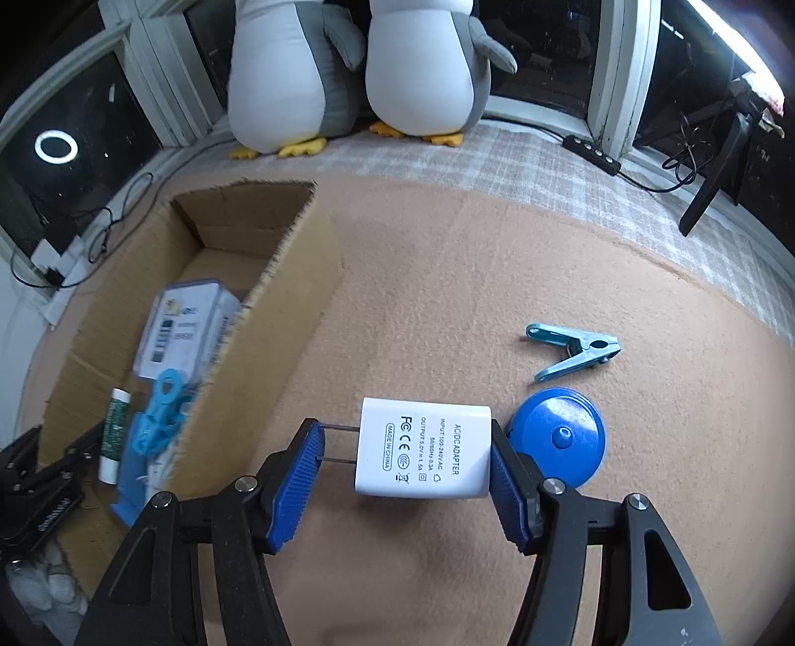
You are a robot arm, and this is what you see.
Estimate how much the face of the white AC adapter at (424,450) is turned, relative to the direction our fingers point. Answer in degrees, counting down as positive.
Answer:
-38
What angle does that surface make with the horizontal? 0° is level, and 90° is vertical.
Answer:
8 degrees
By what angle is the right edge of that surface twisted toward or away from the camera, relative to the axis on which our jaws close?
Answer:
away from the camera by 1 degree
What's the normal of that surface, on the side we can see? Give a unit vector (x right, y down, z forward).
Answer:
[0.02, -0.46, -0.89]
